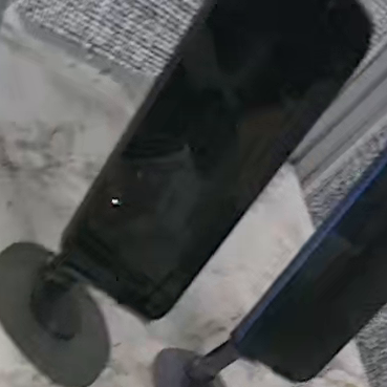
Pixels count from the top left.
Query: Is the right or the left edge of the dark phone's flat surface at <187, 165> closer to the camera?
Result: Left.
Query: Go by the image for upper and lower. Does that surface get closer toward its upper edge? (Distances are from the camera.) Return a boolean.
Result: True
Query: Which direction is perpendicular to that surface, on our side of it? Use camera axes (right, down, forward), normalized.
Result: x=0.29, y=0.42, z=-0.86
